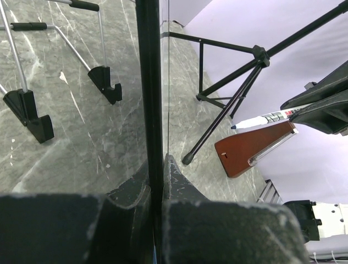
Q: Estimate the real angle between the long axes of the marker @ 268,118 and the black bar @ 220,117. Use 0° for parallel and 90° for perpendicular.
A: 35 degrees
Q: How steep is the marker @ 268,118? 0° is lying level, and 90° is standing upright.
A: 37 degrees
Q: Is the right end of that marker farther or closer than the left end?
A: Farther
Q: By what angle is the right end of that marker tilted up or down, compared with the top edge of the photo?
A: Up by 16 degrees
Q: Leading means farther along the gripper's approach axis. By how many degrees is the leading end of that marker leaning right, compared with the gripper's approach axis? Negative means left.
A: 68
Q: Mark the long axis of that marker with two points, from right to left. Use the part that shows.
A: 311,106 and 231,128
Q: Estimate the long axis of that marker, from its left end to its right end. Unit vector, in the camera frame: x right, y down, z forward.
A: [0.93, -0.24, 0.29]
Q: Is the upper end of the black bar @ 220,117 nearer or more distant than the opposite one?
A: More distant
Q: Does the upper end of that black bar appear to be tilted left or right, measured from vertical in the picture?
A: Right
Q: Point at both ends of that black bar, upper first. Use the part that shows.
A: 260,65 and 184,164
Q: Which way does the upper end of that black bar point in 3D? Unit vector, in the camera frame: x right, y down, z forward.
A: [0.62, -0.76, 0.20]
